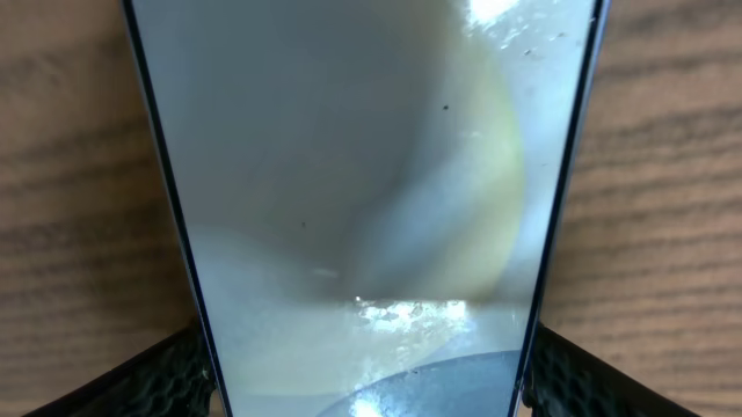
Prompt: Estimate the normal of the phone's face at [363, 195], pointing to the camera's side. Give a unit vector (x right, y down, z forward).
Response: (0.00, 0.39, -0.92)

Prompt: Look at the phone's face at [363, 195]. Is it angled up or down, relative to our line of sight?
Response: down

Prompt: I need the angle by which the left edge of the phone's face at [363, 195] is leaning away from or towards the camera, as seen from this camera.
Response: away from the camera by 1°

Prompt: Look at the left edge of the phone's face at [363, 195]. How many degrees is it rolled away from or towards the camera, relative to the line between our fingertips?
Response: 0°

